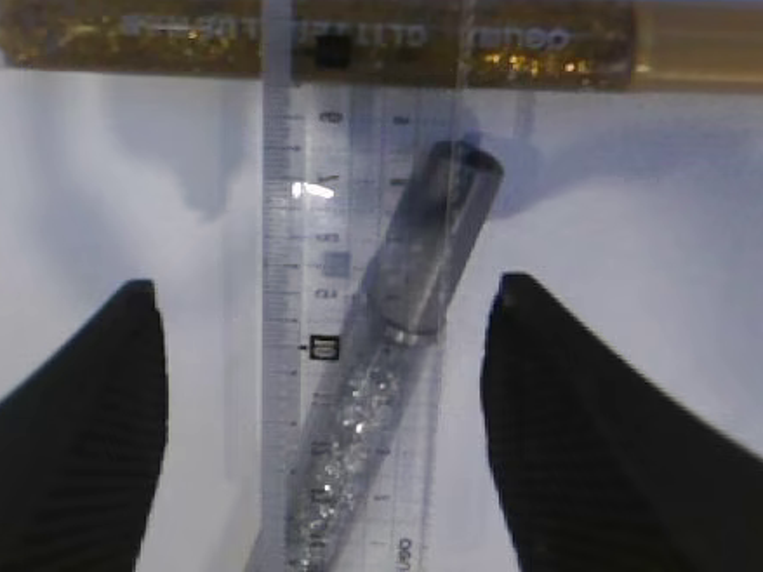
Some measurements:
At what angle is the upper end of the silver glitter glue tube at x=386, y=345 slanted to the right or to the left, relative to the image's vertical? 22° to the right
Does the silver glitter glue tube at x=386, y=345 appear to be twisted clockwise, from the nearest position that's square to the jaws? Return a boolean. True
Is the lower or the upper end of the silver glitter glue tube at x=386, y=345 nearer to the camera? The upper end
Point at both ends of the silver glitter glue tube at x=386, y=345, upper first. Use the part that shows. x=467, y=143 and x=294, y=571
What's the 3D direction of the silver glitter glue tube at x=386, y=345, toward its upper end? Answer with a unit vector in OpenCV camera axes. (0.34, -0.84, -0.42)
